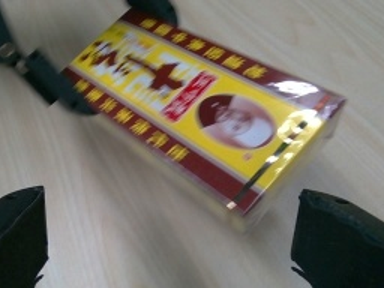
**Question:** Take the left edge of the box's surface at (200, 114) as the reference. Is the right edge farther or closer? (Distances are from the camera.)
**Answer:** Closer

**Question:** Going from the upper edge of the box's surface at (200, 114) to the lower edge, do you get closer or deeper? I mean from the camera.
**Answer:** Closer

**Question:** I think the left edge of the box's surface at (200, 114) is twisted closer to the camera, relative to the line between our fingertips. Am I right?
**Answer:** No

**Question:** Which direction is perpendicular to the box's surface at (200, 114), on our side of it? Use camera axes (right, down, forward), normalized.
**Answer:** [-0.14, -0.52, -0.84]

